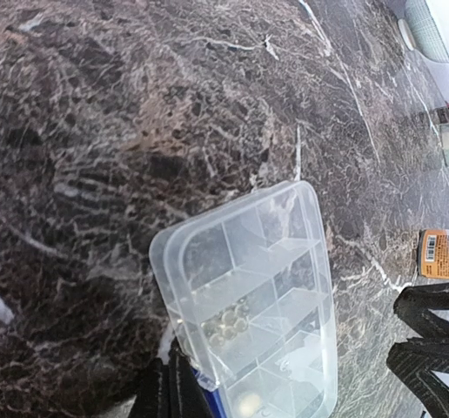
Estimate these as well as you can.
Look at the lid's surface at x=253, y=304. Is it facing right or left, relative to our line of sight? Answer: right
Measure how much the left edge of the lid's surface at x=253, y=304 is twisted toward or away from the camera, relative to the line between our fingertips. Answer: toward by 28 degrees
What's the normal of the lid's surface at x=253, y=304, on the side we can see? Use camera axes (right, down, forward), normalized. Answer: (0.63, -0.03, -0.78)
